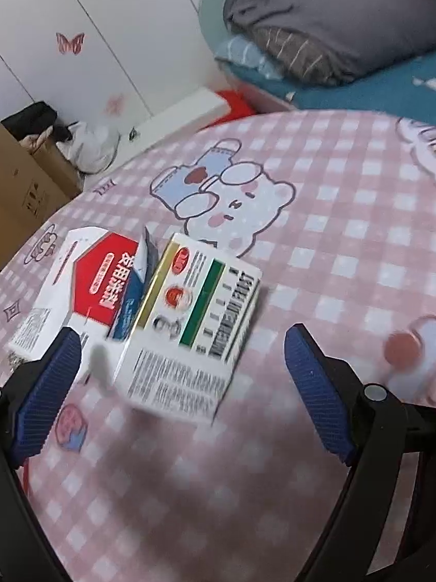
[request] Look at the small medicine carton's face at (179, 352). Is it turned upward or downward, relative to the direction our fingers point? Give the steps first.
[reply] Normal (right, down, forward): [0.50, -0.21, -0.84]
Fingers: [-0.10, -0.39, 0.91]
Result: up
